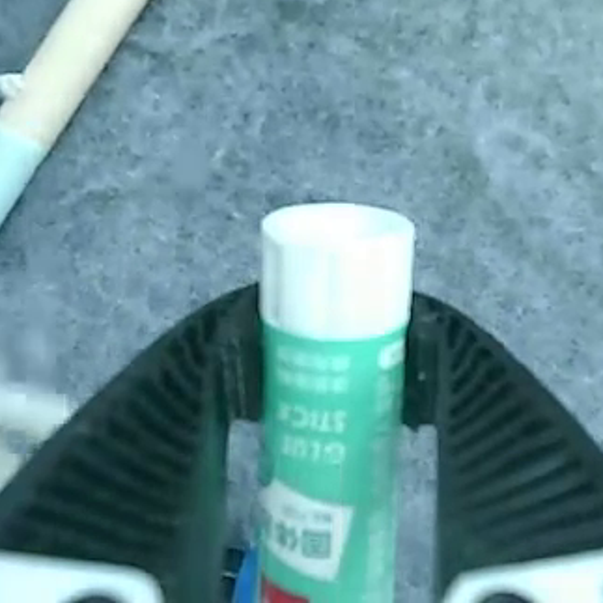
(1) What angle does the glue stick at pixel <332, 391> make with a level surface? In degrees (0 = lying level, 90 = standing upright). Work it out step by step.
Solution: Ends: upper <339, 206>; lower <324, 602>
Axis, lower to upper (right, down, forward): [0.02, -0.97, -0.24]
Up: [-0.09, 0.18, -0.98]
Result: 3 deg
